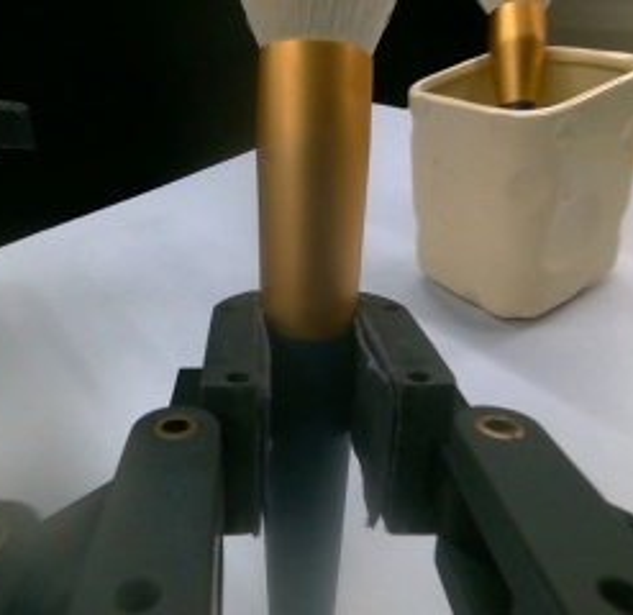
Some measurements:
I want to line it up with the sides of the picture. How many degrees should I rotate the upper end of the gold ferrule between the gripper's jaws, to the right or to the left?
turn it 3 degrees left

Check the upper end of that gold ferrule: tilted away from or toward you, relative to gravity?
away

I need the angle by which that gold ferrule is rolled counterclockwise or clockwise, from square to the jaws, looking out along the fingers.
1 degree CW

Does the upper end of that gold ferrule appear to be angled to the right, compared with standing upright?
yes

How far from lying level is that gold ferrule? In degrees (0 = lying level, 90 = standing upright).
64 degrees

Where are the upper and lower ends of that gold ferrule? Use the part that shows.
(320, 39) and (304, 338)

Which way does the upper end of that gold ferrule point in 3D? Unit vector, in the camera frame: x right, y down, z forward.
[0.06, -0.97, -0.24]

